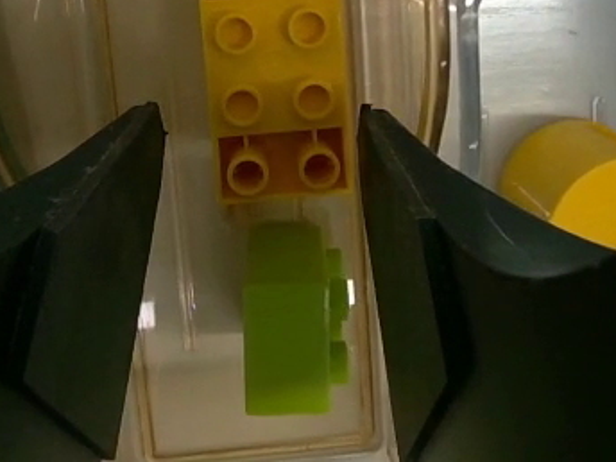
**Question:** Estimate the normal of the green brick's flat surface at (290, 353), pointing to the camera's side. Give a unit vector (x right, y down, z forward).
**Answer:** x=0.05, y=0.38, z=-0.92

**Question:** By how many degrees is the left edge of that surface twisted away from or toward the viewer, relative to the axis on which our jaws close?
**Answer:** toward by 1 deg

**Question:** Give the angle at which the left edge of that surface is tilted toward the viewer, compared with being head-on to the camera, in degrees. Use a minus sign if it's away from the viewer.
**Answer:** 2

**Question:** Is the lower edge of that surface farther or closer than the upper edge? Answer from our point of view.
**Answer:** farther

